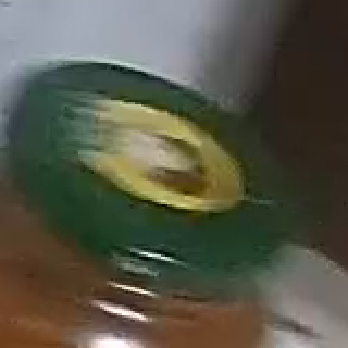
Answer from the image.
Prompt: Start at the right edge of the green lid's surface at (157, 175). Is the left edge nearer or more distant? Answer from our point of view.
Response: Nearer.

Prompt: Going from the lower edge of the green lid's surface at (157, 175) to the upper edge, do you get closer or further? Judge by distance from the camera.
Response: Further.

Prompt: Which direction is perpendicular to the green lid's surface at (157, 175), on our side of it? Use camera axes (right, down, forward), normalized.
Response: x=0.38, y=-0.75, z=-0.54

